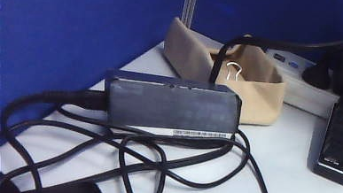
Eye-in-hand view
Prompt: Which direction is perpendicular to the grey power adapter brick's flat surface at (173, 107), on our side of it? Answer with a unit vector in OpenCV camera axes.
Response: (0.15, 0.31, -0.94)

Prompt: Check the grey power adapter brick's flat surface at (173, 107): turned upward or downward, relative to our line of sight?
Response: downward

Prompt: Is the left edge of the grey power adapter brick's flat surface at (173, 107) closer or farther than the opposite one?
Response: closer

